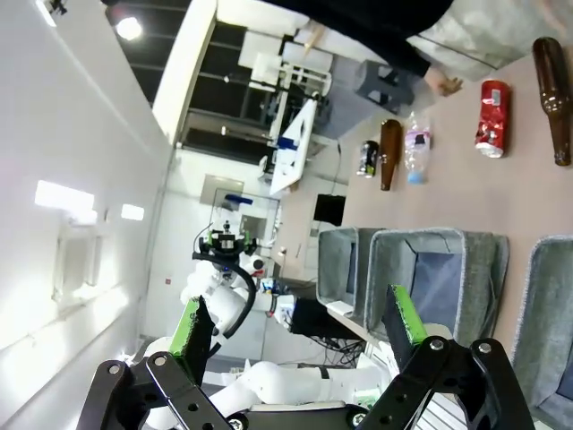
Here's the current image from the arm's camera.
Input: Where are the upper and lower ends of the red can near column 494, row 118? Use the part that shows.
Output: column 497, row 80 and column 489, row 157
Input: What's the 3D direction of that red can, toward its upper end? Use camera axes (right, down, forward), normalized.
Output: [0.24, -0.97, -0.06]
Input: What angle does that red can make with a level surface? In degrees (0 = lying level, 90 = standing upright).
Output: 2°
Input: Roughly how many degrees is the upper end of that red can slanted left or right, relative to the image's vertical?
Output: Right by 6°
